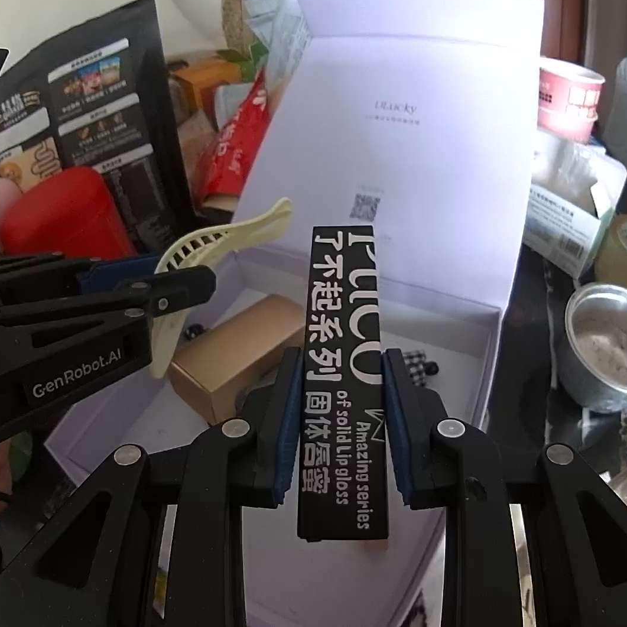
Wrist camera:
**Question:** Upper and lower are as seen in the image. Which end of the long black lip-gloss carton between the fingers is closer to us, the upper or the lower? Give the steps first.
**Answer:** Ends: upper column 344, row 224; lower column 341, row 542
Axis, lower to upper (right, down, forward): (0.06, -0.83, 0.56)
Result: lower

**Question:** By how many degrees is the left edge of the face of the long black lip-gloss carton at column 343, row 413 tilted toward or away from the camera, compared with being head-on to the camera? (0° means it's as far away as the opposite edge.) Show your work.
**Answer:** Normal (right, down, forward): (-0.08, -0.56, -0.83)
Result: 1° away

